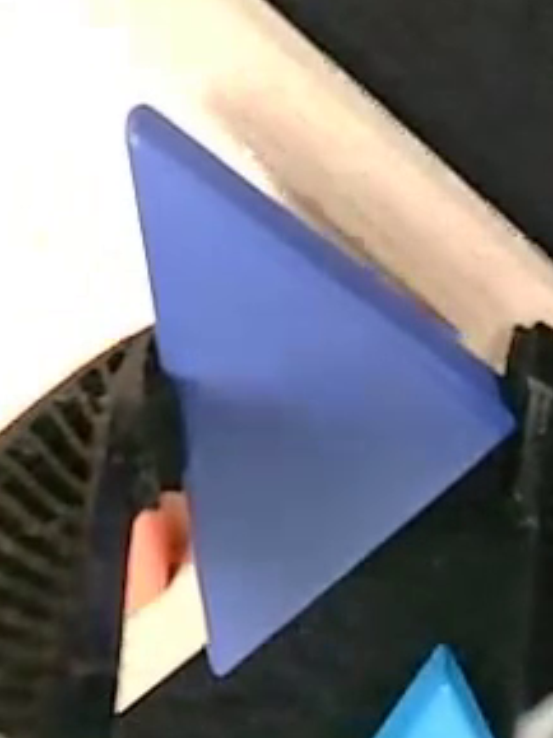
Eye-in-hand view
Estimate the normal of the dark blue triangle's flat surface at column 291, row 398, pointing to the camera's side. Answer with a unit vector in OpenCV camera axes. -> [-0.13, 0.56, -0.82]
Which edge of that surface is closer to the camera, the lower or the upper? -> Upper.
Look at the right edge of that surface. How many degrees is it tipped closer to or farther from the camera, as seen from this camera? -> Closer by 9°.
